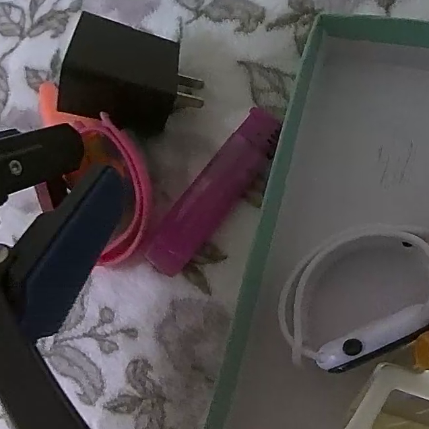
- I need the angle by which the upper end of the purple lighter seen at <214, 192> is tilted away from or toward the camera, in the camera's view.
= 3 degrees toward the camera
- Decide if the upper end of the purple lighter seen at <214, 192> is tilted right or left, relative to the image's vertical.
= right
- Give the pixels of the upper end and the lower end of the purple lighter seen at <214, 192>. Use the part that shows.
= <273, 116> and <154, 267>
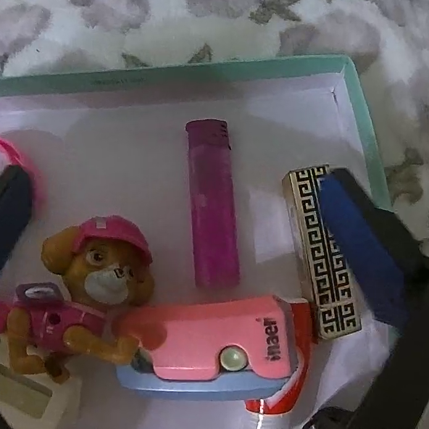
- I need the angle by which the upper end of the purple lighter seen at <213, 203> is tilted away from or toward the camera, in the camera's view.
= 11 degrees away from the camera
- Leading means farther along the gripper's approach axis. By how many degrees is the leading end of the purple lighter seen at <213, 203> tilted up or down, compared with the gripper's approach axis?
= 43 degrees up
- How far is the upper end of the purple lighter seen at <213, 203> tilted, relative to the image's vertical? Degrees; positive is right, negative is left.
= -3
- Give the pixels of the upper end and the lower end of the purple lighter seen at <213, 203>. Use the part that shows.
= <208, 119> and <217, 287>
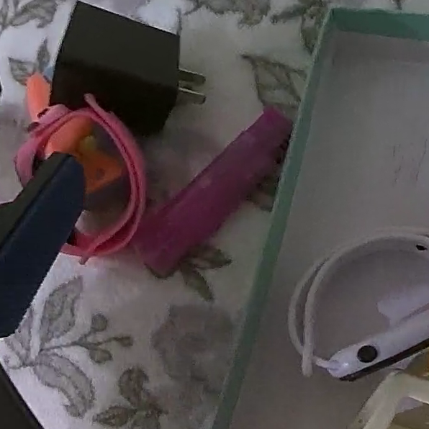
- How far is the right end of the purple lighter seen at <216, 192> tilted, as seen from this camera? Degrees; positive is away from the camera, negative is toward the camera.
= -3
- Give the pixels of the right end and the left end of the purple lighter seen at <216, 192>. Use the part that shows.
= <289, 120> and <141, 261>
